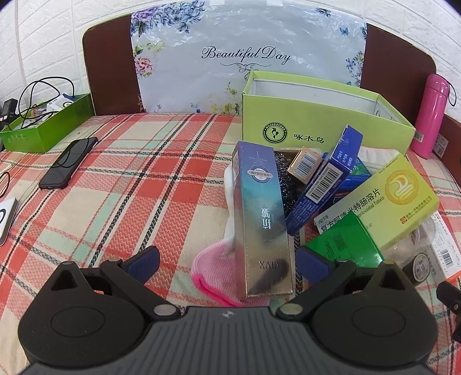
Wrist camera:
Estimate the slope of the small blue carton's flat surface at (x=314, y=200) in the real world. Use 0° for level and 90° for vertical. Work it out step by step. Normal (right, down, forward): [-0.55, 0.65, -0.53]
Up: [0.01, -0.73, -0.68]
Result: 83 degrees
